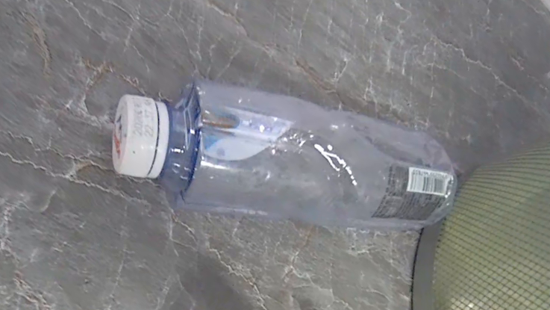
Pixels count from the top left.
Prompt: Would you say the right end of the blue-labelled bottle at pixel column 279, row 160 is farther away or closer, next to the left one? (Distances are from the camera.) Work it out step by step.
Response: Ends: right column 456, row 188; left column 113, row 134
Axis, left to right (right, down, forward): x=0.89, y=0.14, z=0.43
Result: Farther away.

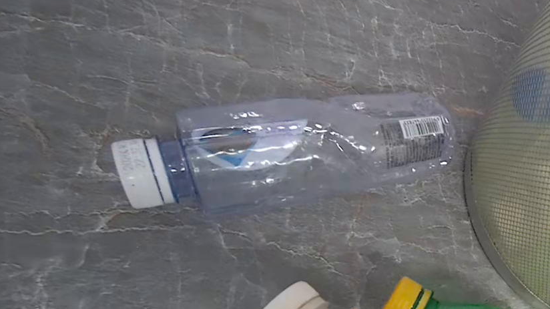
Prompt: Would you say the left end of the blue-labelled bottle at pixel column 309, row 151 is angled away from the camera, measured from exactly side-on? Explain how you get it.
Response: Ends: left column 119, row 175; right column 456, row 132
Axis, right to left (right, down, forward): x=-0.97, y=0.18, z=-0.14
Result: No.

